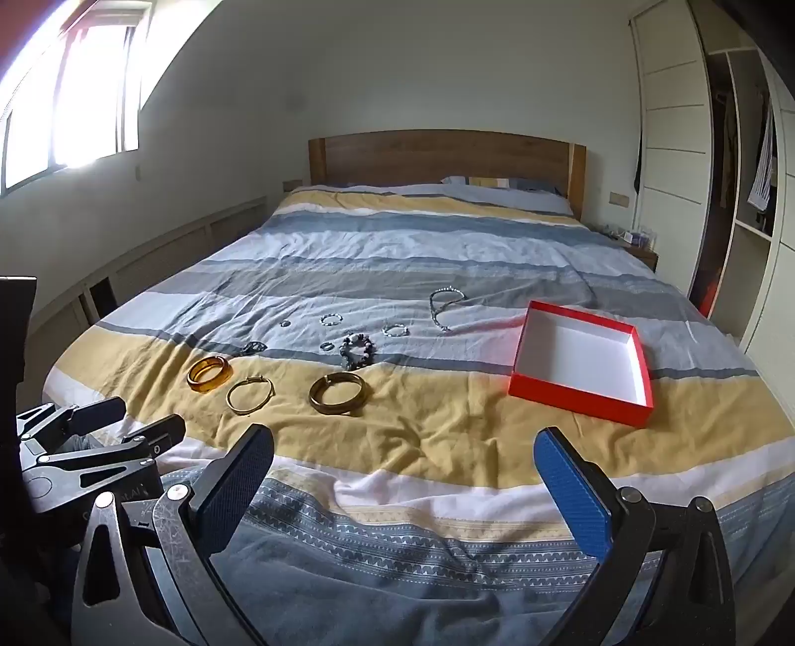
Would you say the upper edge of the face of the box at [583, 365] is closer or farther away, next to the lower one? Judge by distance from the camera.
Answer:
farther away
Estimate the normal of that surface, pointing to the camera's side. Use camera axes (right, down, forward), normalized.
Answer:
x=-0.07, y=-0.84, z=-0.54
